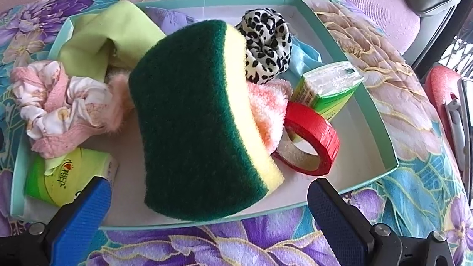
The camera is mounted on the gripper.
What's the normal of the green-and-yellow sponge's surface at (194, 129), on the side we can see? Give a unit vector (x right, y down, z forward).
x=-0.46, y=0.02, z=-0.89
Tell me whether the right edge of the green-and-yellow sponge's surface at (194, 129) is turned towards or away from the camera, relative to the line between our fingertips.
Towards
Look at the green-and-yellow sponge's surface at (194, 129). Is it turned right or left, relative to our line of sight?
Left
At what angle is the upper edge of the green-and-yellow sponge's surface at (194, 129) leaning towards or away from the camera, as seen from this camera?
Towards by 1 degree
